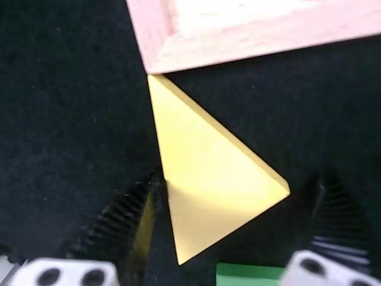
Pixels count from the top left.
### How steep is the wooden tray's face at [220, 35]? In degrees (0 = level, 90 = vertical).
3°

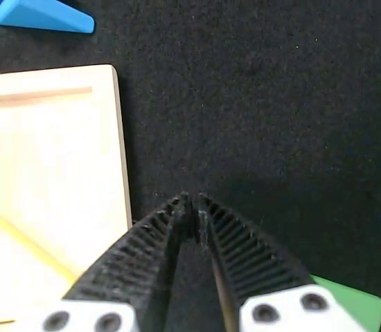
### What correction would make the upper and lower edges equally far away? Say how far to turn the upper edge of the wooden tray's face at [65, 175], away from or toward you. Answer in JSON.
{"turn": "toward", "degrees": 4}

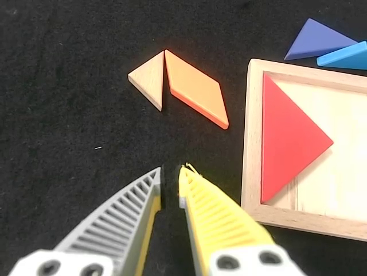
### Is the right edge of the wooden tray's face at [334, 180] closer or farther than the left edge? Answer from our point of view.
Farther

